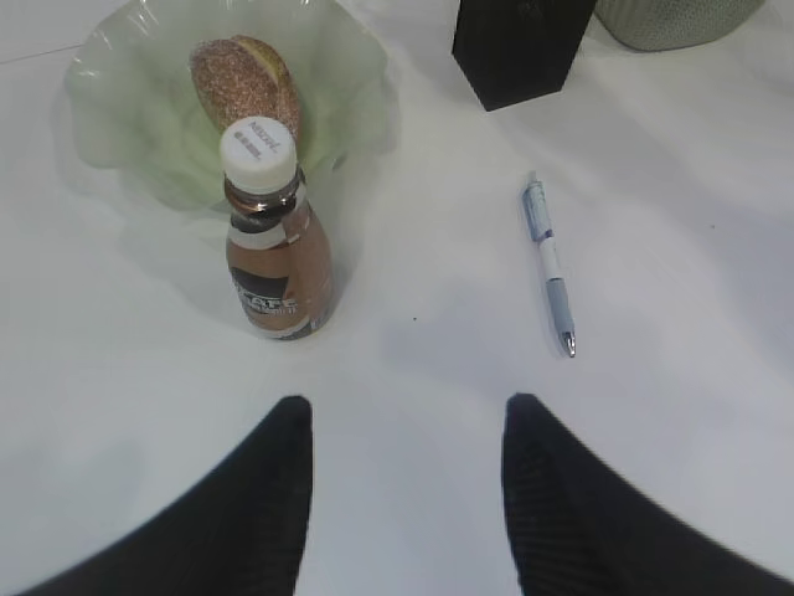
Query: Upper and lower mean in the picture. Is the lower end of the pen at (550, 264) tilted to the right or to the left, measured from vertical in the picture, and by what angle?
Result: 14° right
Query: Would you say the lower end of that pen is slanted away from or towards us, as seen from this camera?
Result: Towards
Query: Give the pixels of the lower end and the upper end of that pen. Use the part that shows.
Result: (572, 357) and (528, 173)
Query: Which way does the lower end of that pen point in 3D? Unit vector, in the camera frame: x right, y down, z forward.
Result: [0.09, 0.90, -0.43]
